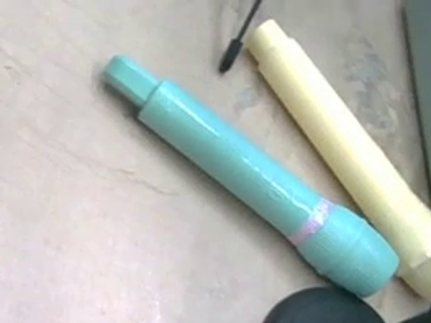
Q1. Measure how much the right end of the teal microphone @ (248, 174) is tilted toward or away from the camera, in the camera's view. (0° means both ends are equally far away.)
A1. Away by 3 deg

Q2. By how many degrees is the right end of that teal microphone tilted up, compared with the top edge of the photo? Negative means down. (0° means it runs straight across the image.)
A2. -38

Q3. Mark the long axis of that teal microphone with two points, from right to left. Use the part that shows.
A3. (386, 284) and (108, 64)

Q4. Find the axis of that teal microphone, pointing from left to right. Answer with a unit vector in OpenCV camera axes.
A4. [0.79, 0.61, 0.00]

